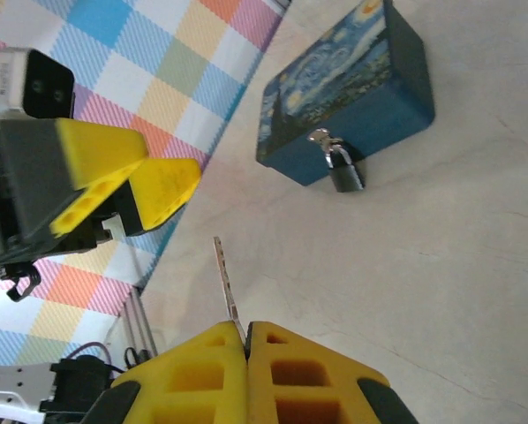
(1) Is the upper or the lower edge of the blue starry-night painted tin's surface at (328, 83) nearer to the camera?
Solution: lower
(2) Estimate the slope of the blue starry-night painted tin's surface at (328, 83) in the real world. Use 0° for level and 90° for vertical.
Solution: 1°
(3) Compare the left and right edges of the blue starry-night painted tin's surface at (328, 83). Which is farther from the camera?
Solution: left
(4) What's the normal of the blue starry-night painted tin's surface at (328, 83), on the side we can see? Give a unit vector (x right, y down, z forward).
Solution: [-0.75, -0.37, -0.55]
